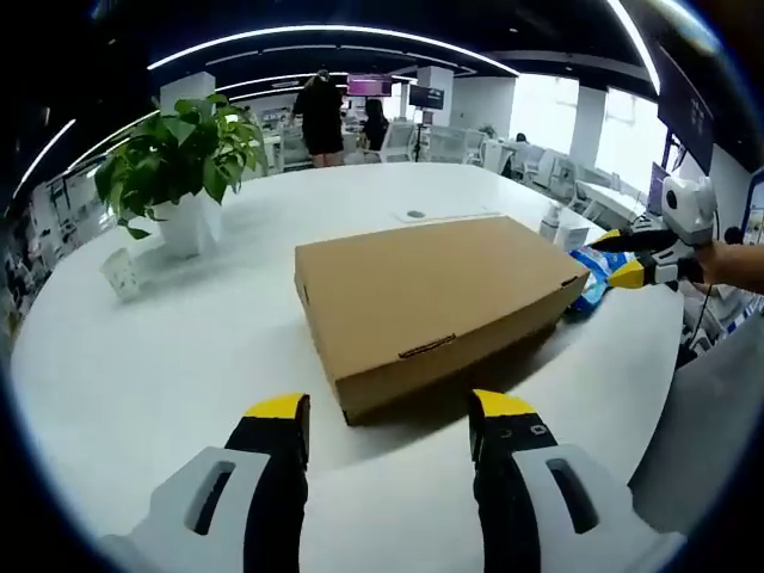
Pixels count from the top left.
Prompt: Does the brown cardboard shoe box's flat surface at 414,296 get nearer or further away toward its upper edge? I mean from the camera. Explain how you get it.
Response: Normal (right, down, forward): (0.02, -0.78, -0.63)
Result: further away

